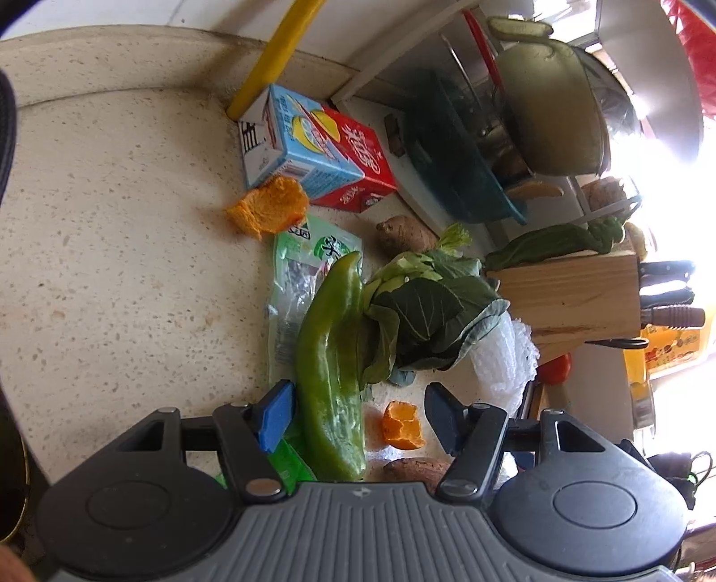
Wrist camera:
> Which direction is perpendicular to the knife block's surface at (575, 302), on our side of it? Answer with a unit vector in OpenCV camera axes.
(-0.60, 0.18, -0.78)
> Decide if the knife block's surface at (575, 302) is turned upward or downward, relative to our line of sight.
downward
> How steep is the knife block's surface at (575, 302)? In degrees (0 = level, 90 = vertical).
90°
